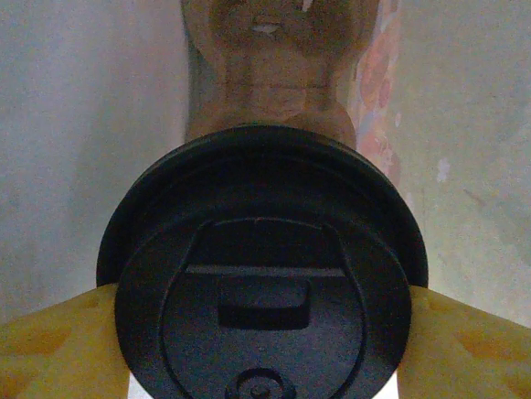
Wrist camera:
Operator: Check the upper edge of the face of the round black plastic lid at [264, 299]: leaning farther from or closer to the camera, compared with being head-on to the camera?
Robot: Closer.
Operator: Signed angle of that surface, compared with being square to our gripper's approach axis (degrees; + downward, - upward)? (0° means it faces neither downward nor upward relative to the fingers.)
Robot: -12
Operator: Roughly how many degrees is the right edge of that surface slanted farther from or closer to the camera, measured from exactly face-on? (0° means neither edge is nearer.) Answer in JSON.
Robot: {"direction": "farther", "degrees": 1}
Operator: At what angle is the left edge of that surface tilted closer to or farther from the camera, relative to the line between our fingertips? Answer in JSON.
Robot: {"direction": "closer", "degrees": 1}
